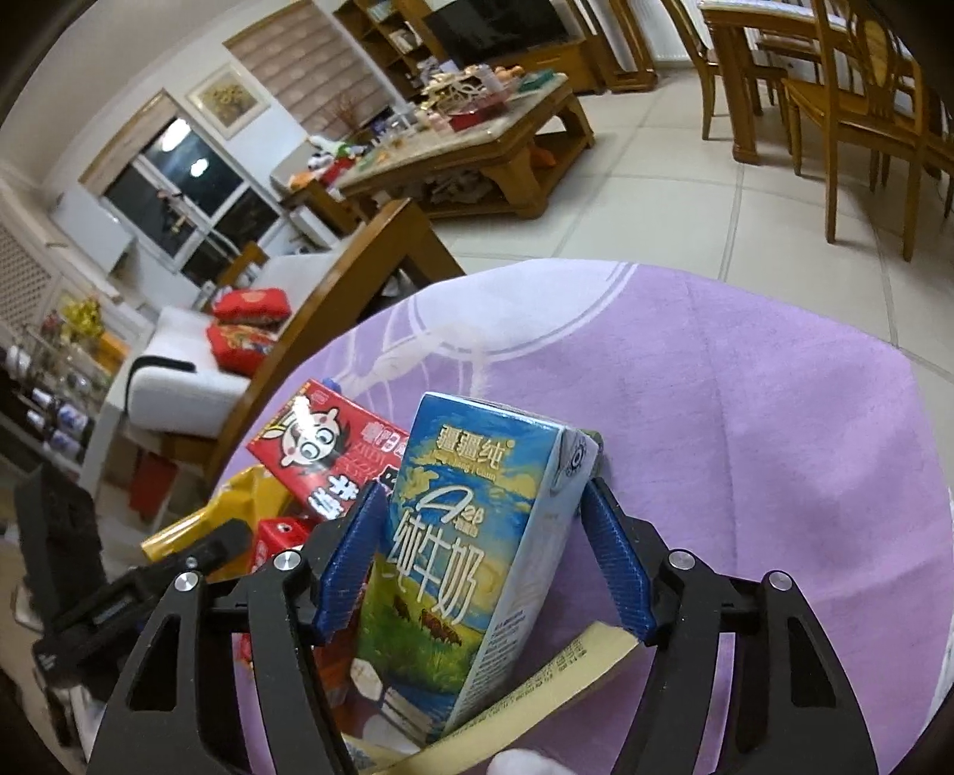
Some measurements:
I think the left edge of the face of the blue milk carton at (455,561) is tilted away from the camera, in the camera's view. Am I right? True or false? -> True.
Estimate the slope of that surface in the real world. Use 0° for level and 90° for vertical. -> 11 degrees.
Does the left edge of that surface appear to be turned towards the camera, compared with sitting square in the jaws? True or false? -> False.
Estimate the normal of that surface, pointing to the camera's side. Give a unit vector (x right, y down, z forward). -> x=-0.50, y=-0.27, z=-0.82
